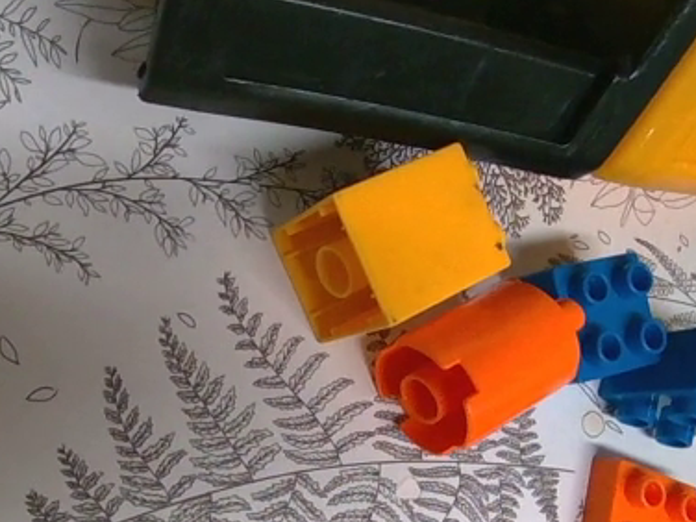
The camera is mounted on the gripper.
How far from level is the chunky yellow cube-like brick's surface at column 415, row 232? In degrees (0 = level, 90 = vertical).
0 deg

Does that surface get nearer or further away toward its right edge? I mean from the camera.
further away

